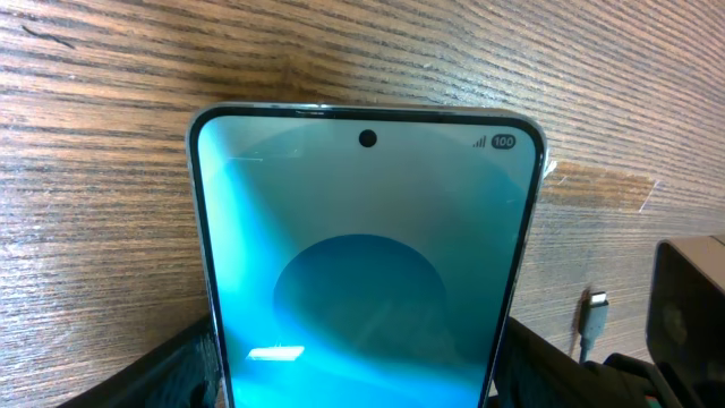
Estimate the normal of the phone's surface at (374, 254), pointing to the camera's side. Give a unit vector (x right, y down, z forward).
[0.06, 0.39, -0.92]
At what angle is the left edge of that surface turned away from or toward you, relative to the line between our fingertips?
4° toward
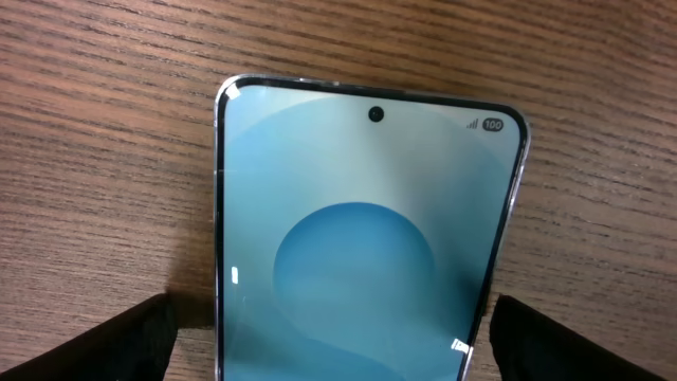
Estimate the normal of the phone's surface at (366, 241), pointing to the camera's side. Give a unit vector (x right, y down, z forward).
[0.03, 0.28, -0.96]
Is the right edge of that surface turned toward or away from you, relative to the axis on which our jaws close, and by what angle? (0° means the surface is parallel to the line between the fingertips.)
2° away
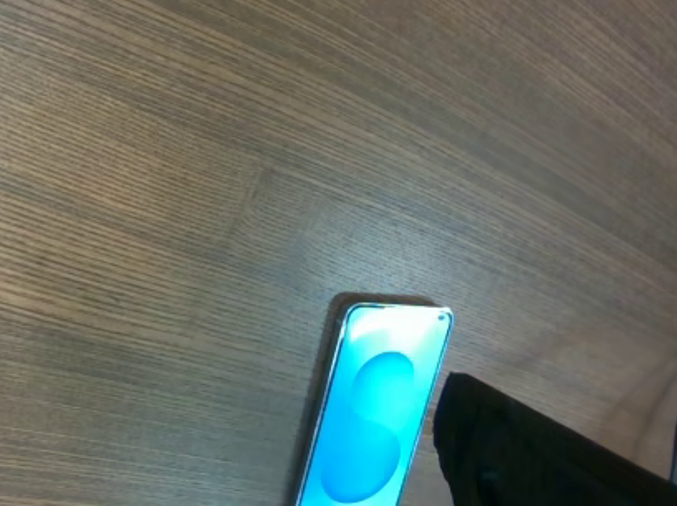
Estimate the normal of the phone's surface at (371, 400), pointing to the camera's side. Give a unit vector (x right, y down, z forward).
[0.49, 0.29, -0.82]
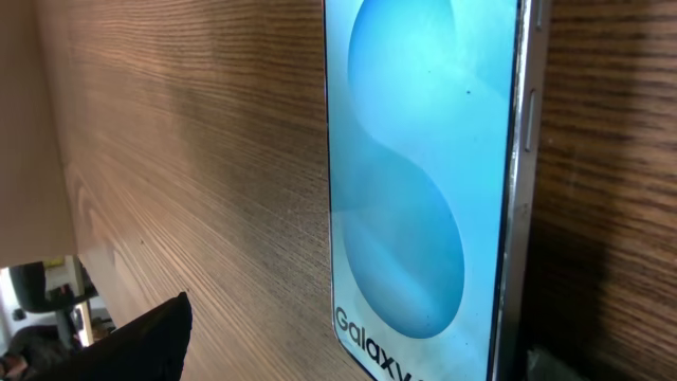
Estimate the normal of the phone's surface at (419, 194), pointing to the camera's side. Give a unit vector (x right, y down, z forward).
[-0.74, 0.18, -0.65]
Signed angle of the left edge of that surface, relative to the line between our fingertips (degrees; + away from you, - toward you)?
48
